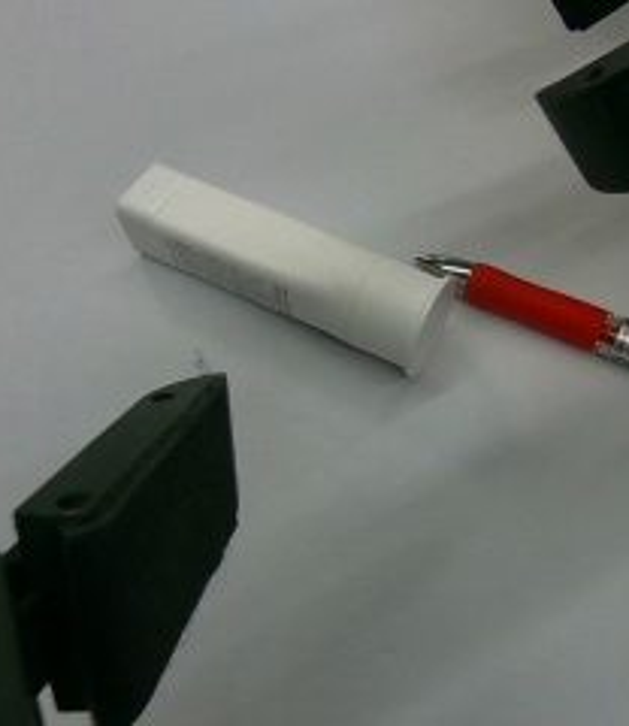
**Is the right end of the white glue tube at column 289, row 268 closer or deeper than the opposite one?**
closer

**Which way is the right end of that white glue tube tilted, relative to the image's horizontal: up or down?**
down

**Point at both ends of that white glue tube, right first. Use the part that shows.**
column 440, row 330 and column 120, row 197

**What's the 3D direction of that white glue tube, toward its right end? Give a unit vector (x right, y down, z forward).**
(0.86, 0.39, -0.35)

